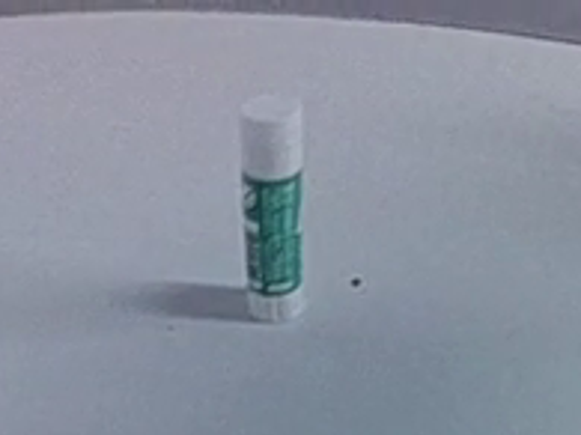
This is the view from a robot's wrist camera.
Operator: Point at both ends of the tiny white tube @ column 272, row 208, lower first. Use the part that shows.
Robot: column 275, row 321 and column 272, row 96
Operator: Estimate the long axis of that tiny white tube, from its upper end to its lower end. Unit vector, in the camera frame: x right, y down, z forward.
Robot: x=0.02, y=0.85, z=0.52
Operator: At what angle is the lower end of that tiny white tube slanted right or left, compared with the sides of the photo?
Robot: right by 1°
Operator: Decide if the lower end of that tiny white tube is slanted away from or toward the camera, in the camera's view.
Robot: away from the camera
